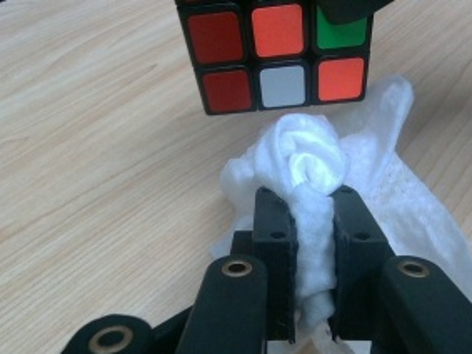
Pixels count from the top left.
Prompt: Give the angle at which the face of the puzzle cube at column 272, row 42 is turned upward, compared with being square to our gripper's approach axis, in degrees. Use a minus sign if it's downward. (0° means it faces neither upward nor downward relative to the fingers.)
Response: -30

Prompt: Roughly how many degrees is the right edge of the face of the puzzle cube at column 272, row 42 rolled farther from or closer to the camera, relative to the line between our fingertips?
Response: 1 degree farther from the camera

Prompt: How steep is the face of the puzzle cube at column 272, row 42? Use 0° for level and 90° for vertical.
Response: 85 degrees

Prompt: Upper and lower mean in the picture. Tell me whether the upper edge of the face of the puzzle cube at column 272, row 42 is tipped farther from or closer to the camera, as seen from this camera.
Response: closer to the camera

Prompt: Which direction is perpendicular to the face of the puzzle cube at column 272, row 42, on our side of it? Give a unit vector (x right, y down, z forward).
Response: x=-0.04, y=0.70, z=-0.72

